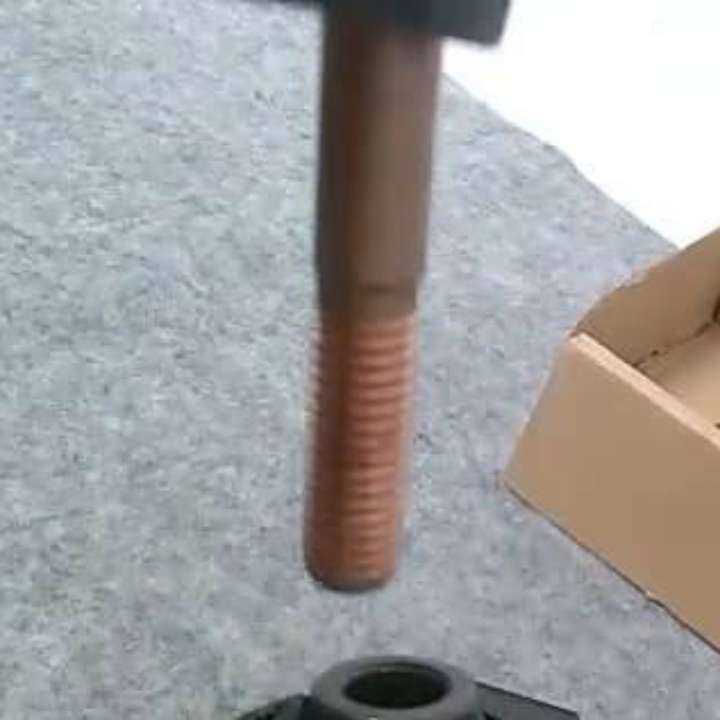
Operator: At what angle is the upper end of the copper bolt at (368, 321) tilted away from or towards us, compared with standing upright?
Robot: 5 degrees away
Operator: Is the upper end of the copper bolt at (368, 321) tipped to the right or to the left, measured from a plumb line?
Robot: left
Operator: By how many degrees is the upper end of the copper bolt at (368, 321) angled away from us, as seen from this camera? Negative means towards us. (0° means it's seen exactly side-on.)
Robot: -33
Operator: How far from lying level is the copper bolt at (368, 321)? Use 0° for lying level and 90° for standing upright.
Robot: 77 degrees
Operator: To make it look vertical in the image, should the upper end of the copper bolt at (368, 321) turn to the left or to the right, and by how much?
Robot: turn it 3 degrees left
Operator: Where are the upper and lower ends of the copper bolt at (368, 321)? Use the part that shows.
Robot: (383, 17) and (354, 590)
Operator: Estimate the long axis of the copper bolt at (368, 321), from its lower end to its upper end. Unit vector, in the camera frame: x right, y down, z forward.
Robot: (0.05, -0.84, -0.54)
